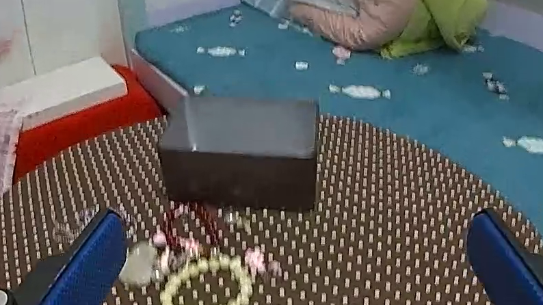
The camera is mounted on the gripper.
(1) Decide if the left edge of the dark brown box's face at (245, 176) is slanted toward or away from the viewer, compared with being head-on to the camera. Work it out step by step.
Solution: Normal (right, down, forward): (-0.11, 0.59, -0.80)
Result: away
